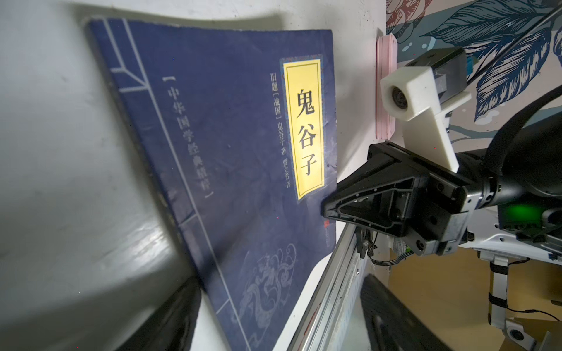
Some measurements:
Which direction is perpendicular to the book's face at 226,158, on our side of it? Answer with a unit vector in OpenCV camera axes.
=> (0.77, 0.14, -0.62)
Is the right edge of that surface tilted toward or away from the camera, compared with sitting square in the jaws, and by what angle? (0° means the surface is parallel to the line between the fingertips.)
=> Away by 49 deg.
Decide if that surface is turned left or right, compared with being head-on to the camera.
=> Right.
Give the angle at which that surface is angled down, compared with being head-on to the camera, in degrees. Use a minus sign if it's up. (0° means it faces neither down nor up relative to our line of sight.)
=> 6
